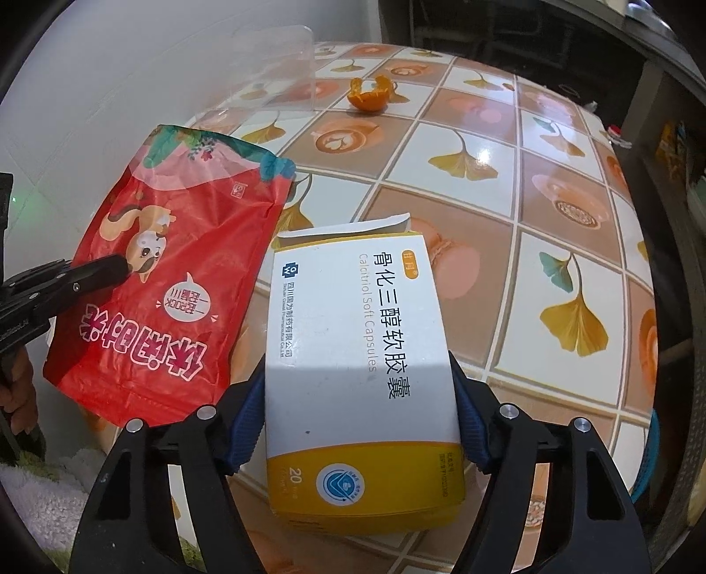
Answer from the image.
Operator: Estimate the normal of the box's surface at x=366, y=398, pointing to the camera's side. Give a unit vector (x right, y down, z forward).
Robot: (-0.10, -0.49, -0.86)
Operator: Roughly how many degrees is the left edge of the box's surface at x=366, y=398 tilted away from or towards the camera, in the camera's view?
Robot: 4° away
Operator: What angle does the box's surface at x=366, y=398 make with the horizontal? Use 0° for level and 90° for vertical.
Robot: 4°
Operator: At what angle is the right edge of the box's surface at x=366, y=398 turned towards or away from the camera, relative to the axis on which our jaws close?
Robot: 5° towards
